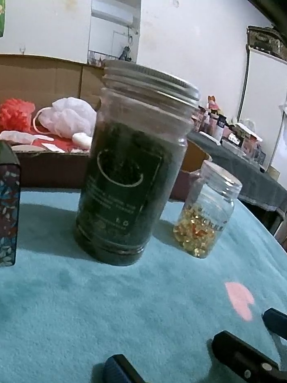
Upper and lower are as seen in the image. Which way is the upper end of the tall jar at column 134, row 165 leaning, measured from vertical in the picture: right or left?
right
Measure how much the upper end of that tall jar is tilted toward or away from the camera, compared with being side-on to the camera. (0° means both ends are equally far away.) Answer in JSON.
{"direction": "toward", "degrees": 16}
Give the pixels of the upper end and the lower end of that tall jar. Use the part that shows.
column 155, row 69 and column 101, row 260
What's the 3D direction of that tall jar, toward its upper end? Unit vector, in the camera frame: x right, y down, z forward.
[0.35, -0.88, -0.32]
